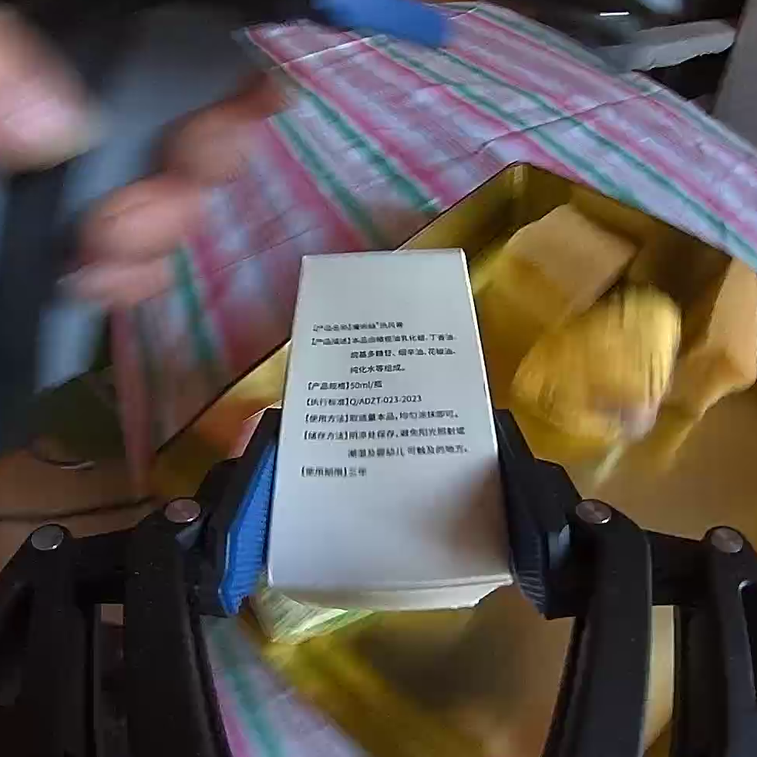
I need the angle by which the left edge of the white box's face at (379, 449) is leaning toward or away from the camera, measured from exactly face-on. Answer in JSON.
{"direction": "away", "degrees": 5}
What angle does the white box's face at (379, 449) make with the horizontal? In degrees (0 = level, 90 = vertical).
3 degrees
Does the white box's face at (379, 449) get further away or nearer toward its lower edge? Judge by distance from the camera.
nearer
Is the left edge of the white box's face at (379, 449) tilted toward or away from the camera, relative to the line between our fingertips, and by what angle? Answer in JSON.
{"direction": "away", "degrees": 5}
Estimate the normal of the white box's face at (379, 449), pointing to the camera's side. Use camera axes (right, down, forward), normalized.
[-0.09, -0.53, -0.84]
